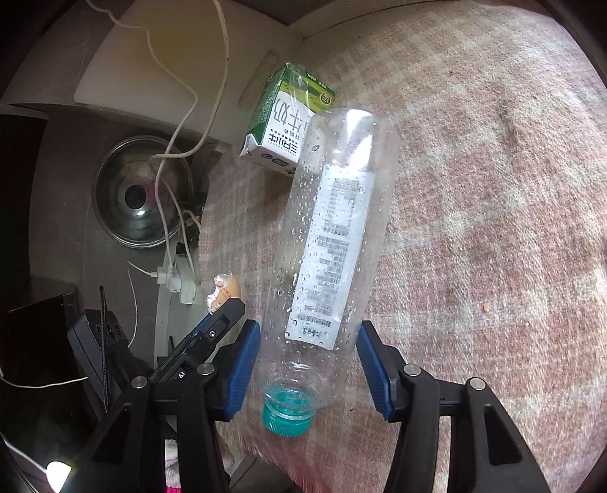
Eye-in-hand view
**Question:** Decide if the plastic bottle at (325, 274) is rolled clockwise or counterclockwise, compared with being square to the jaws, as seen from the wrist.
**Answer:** CW

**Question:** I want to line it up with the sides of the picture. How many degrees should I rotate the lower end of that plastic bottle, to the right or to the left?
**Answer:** turn it 14° right

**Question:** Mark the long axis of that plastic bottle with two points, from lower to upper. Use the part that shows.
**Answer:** (281, 435) and (362, 110)

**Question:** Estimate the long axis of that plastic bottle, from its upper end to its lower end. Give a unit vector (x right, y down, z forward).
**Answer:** x=-0.23, y=0.97, z=0.00

